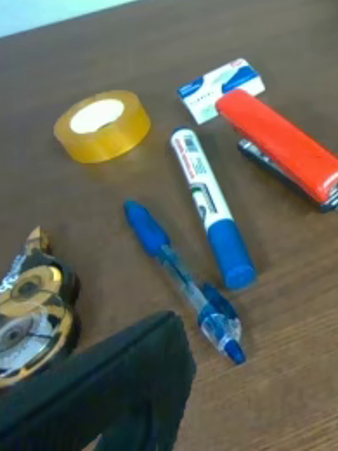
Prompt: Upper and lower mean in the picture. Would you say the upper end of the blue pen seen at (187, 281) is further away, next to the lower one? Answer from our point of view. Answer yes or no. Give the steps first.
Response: Ends: upper (125, 201); lower (247, 358)
Axis, lower to upper (right, down, forward): [-0.39, -0.52, 0.76]
Result: yes

